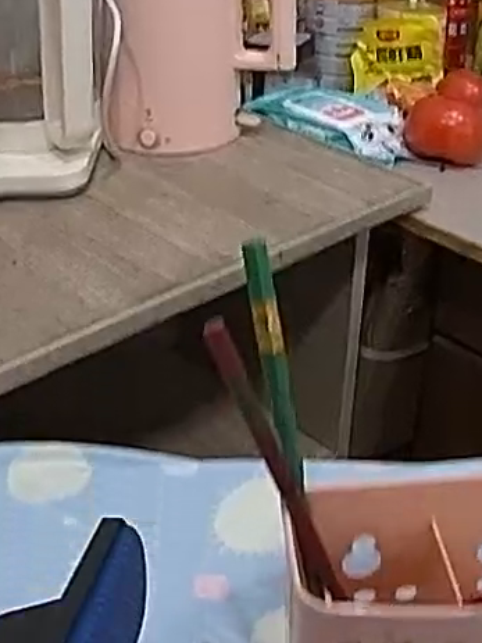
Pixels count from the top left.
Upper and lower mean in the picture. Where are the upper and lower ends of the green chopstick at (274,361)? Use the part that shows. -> (252,238) and (297,484)
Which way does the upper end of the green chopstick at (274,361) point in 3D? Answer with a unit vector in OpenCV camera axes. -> x=-0.18, y=-0.95, z=-0.26
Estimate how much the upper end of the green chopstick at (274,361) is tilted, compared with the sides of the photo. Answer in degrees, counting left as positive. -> 10
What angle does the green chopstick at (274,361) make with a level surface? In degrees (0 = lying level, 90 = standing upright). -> 68 deg
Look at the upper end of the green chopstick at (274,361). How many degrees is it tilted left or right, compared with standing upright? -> left by 12 deg
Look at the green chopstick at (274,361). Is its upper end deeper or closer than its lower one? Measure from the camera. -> closer
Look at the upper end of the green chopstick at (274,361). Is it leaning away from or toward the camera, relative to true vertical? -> away
